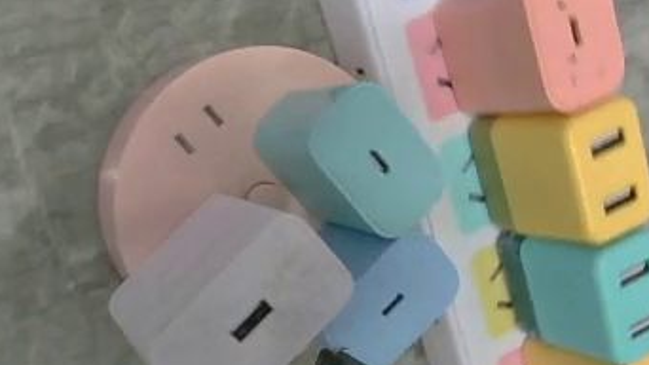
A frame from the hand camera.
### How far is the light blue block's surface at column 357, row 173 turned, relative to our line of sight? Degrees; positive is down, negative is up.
4

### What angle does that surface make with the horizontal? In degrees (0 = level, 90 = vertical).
2°

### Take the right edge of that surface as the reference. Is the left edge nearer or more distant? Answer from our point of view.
nearer

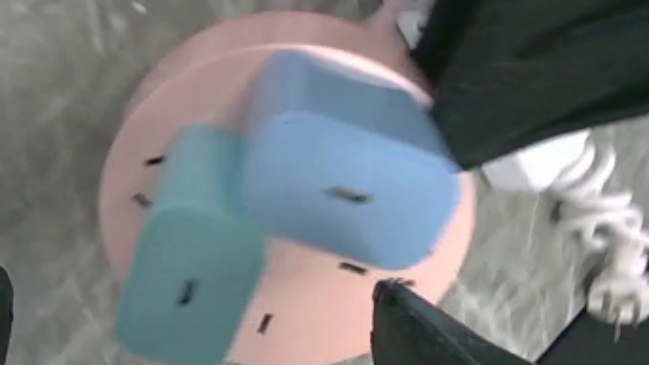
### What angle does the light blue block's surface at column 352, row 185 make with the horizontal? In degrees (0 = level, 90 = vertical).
39°

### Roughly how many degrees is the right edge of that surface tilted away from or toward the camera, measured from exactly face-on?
6° away

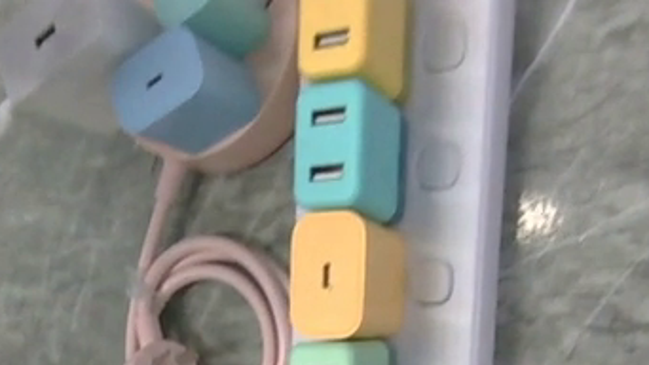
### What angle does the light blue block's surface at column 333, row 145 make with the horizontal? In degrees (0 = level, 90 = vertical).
1°

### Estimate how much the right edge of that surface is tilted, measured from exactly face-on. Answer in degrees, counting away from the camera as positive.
-26

